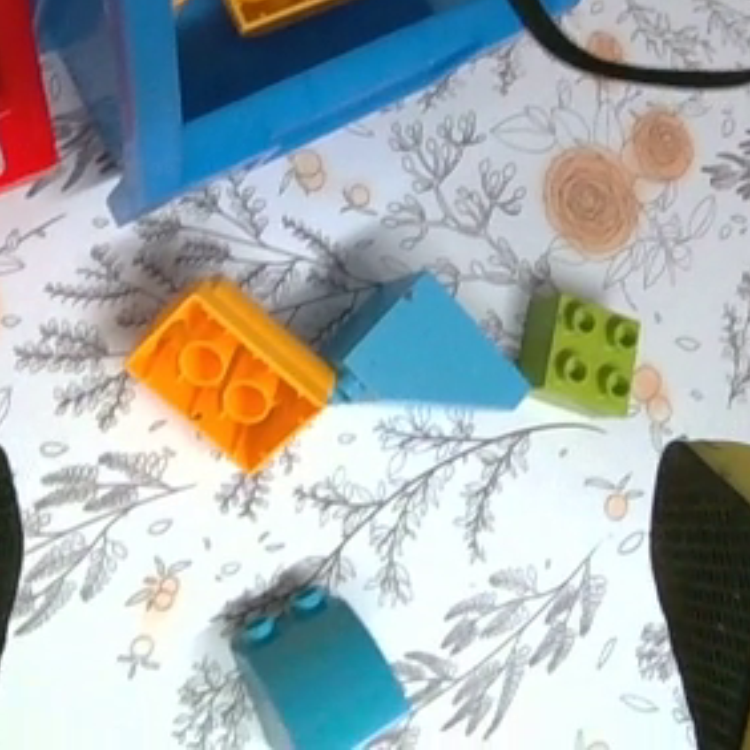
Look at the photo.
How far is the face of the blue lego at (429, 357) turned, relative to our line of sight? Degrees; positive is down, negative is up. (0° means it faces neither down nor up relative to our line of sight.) -3
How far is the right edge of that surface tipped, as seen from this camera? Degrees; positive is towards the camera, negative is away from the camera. -26
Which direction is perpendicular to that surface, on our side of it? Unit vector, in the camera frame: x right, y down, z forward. x=0.40, y=-0.03, z=-0.92
